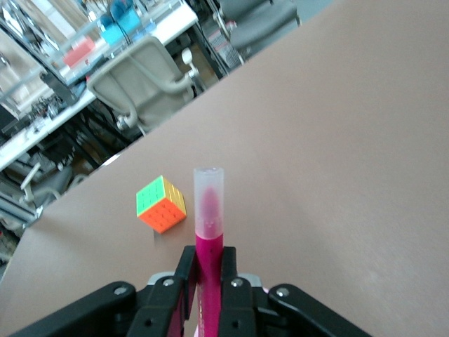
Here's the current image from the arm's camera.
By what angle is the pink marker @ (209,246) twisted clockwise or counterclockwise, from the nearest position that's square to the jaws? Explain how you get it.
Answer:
Ends: lower (208,336); upper (209,168)
Axis, upper to lower (right, down, forward): [-0.02, 0.97, 0.25]
Fingers: [0.01, -0.08, 1.00]
Result: 3 deg CW.
